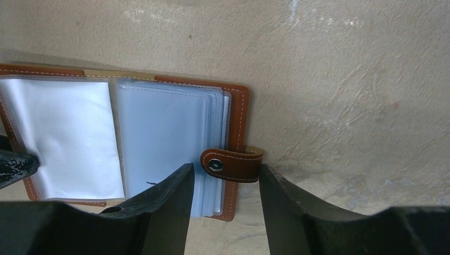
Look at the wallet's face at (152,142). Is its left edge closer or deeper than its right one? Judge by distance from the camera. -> Deeper
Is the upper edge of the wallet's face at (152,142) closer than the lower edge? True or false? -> True
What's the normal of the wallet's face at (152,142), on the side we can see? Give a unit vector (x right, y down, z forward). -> x=-0.07, y=0.44, z=-0.89
